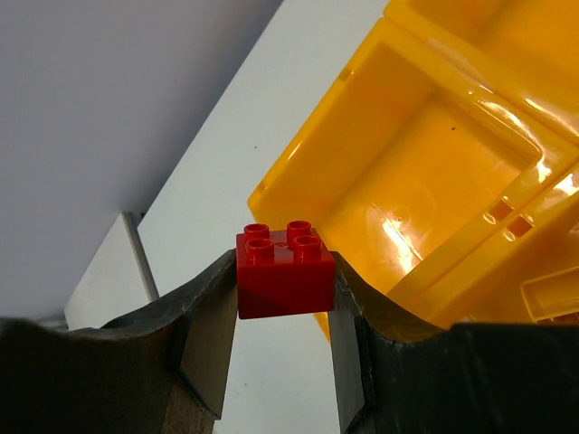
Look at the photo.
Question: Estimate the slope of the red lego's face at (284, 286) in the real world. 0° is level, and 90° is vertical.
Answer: 53 degrees

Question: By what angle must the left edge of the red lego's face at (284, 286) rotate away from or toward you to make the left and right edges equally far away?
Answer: turn it away from me by 6 degrees

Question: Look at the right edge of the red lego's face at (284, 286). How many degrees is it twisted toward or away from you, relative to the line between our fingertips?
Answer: away from me by 8 degrees

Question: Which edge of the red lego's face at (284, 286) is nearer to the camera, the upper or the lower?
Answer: the upper edge

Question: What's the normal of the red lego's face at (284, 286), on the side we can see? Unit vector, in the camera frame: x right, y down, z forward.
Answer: [0.10, 0.34, -0.93]

